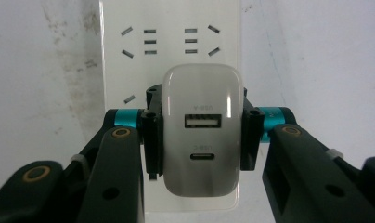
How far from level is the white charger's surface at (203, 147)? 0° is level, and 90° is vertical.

4 degrees

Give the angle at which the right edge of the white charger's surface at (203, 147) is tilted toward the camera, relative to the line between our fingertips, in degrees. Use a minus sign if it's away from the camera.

2

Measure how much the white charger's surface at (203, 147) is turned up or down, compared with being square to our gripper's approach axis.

8 degrees up

